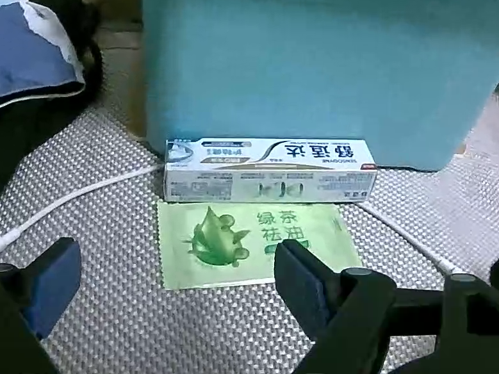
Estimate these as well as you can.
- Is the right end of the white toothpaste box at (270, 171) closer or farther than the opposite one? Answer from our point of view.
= Farther
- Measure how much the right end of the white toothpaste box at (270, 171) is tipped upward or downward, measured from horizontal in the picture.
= 0 degrees
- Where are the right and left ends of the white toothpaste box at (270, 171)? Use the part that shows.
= (376, 171) and (164, 171)
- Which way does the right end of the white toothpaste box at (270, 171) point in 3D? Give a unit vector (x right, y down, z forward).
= (0.99, 0.00, 0.14)
